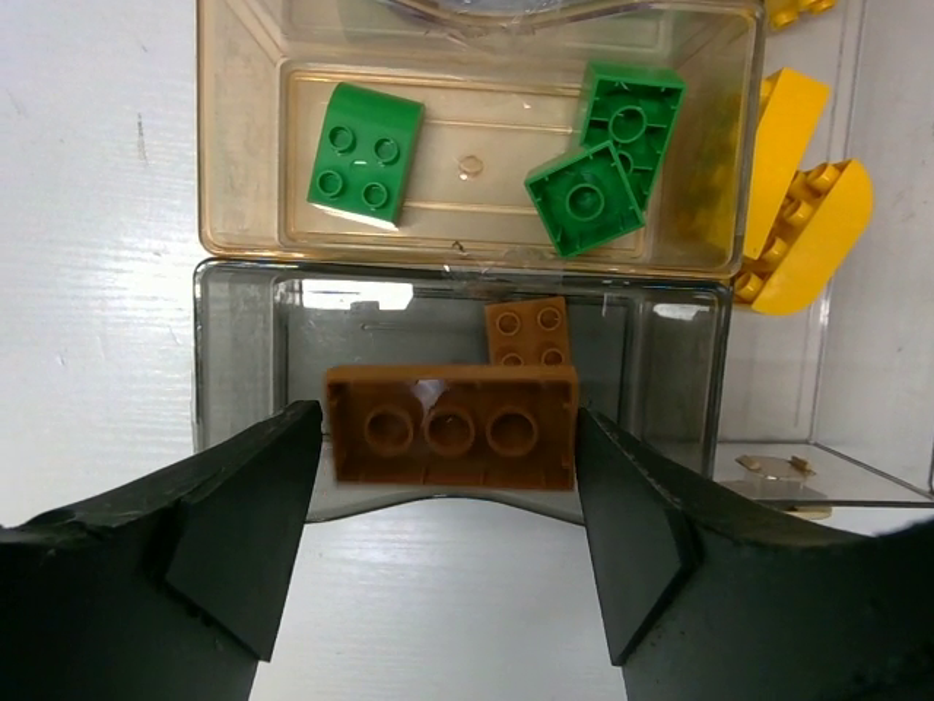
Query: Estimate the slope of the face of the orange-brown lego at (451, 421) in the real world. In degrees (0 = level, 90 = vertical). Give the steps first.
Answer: Normal (right, down, forward): x=0.02, y=0.35, z=-0.94
Up: x=0.05, y=0.13, z=-0.99
Result: 13°
